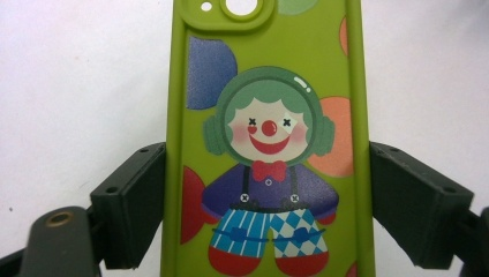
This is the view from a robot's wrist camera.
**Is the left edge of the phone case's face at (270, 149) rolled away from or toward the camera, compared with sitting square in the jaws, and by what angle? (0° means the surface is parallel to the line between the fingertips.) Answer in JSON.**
{"direction": "none", "degrees": 0}

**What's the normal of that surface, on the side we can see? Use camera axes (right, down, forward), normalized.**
(0.00, -0.10, -0.99)

